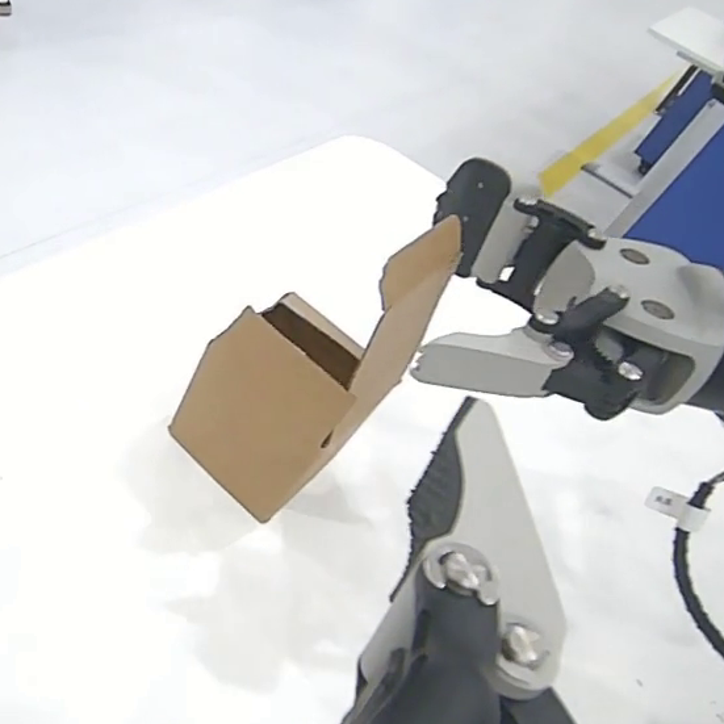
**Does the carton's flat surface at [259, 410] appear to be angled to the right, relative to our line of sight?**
no

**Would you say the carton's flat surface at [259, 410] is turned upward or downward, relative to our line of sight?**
down

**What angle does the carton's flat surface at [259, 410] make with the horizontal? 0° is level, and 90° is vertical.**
88 degrees

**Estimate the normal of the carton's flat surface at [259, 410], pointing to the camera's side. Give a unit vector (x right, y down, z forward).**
(-0.44, 0.40, -0.81)

